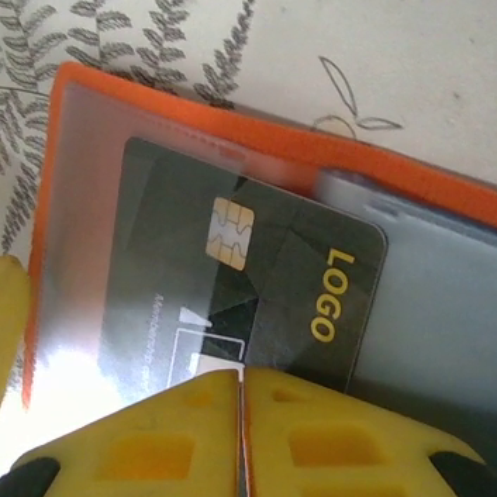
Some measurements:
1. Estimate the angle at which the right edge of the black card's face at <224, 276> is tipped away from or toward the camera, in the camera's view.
40 degrees toward the camera
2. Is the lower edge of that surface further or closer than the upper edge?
Further
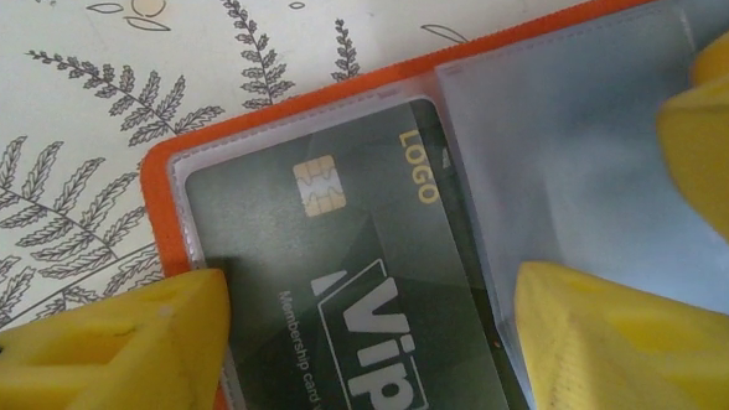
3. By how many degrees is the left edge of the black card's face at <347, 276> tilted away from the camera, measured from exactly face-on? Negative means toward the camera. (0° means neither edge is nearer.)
5
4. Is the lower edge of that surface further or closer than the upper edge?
Further
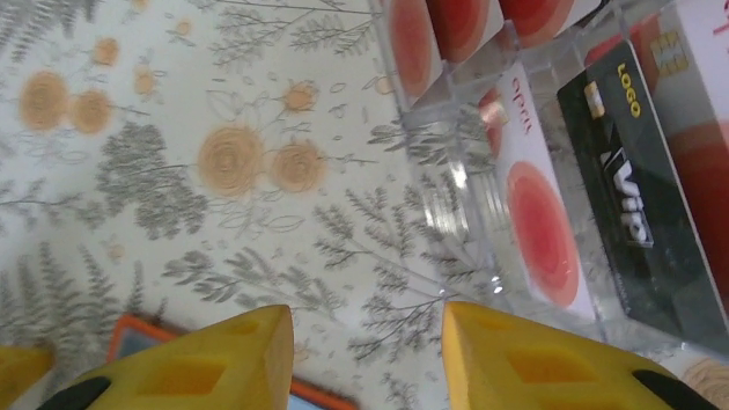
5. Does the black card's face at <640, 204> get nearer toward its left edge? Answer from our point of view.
No
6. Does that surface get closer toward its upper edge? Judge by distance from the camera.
Yes
